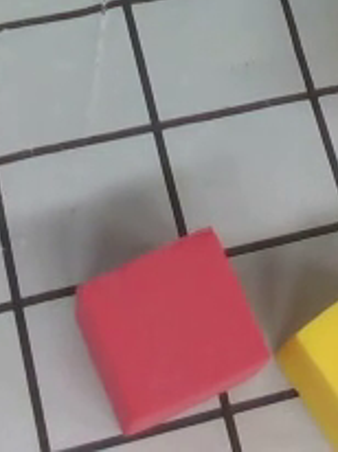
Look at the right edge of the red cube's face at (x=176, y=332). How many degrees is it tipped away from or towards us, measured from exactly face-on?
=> 7° away from us.
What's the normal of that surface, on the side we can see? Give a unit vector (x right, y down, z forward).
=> (0.12, -0.19, -0.97)
